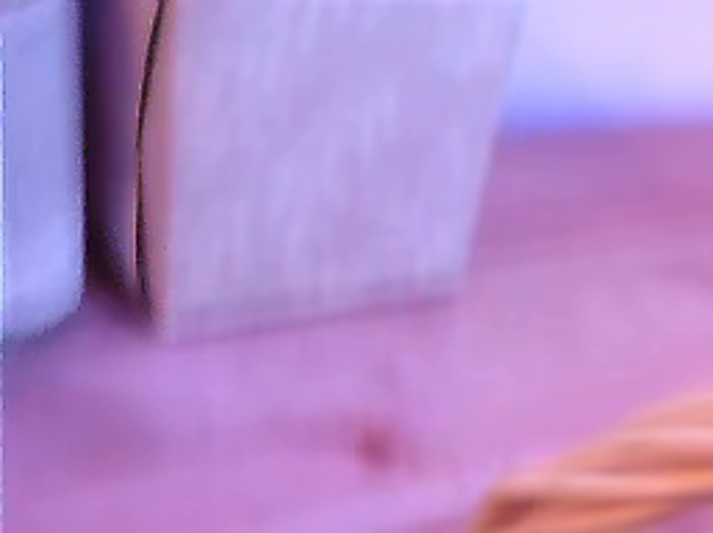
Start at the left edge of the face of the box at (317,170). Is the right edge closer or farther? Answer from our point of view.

farther

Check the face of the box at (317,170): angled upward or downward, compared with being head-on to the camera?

down

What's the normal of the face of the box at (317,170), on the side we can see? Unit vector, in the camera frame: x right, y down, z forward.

(0.44, 0.62, -0.65)

